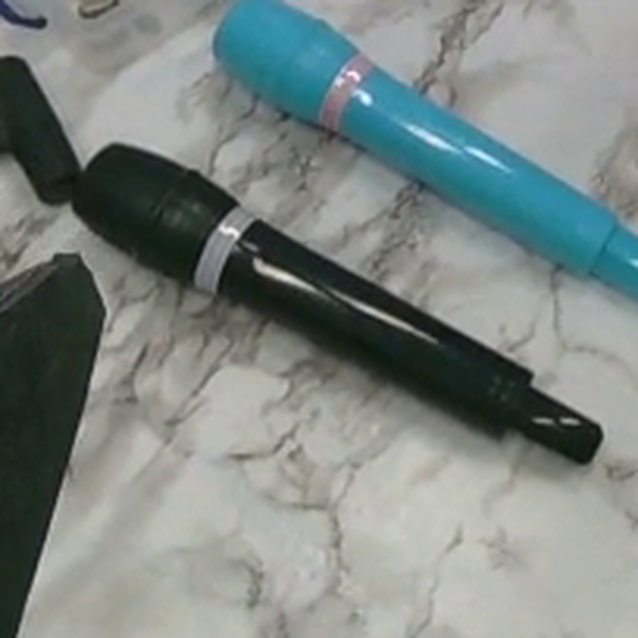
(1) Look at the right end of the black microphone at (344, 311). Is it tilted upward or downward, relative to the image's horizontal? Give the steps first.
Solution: Ends: right (599, 447); left (83, 171)
Result: down
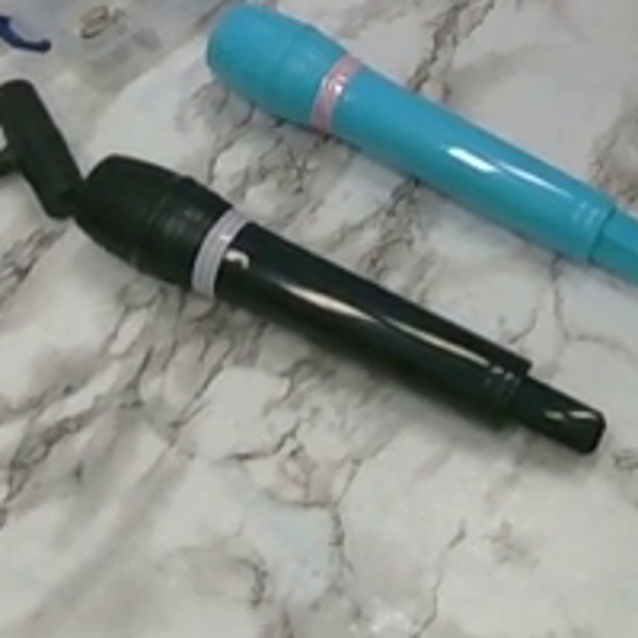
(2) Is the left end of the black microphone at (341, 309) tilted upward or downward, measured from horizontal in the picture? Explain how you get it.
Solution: Ends: left (83, 185); right (603, 434)
Result: up
